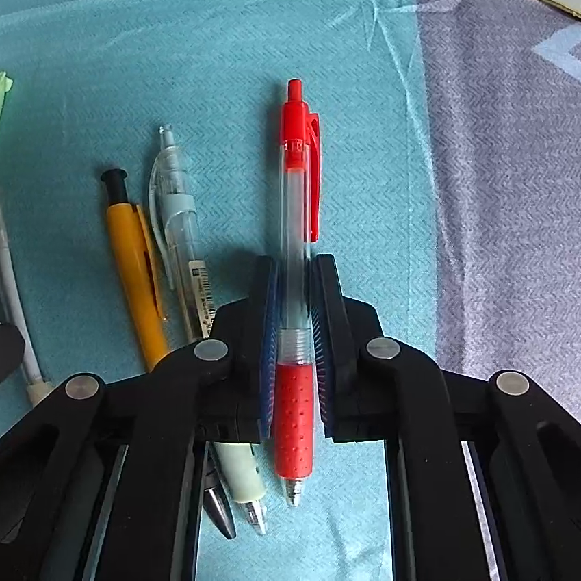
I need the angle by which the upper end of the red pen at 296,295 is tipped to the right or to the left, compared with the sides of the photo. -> Right by 1°
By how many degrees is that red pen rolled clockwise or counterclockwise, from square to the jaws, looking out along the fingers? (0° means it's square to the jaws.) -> CW by 2°
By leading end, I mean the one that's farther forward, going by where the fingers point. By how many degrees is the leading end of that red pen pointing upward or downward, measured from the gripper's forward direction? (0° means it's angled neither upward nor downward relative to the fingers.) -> Up by 51°
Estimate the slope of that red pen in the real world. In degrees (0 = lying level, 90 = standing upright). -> 5°
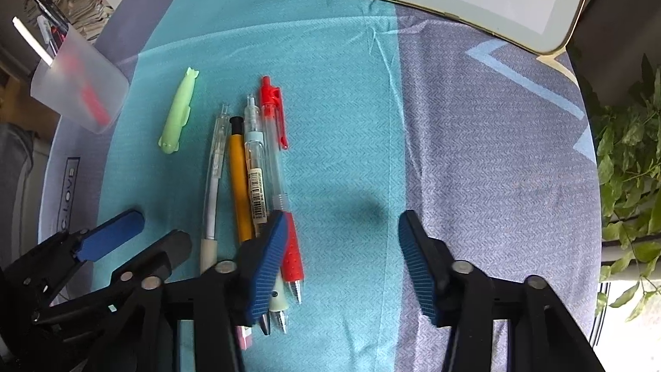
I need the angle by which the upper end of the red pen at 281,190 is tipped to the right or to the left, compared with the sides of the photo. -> Left by 8°
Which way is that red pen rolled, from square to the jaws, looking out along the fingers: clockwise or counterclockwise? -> CCW
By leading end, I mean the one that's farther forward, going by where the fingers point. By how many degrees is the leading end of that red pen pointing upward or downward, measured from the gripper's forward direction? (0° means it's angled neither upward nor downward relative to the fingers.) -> Up by 54°
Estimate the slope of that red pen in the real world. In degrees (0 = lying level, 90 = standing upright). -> 1°
